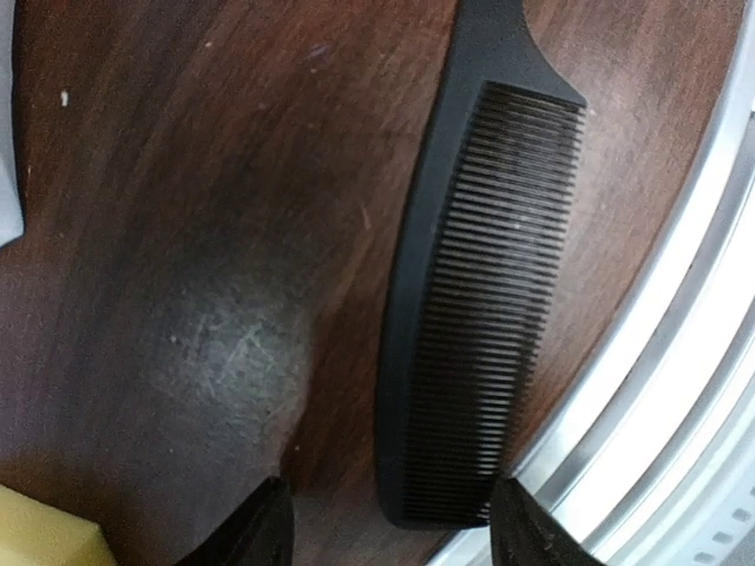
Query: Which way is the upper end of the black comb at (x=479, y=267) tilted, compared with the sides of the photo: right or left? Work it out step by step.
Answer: Ends: upper (x=517, y=0); lower (x=415, y=529)
Result: right
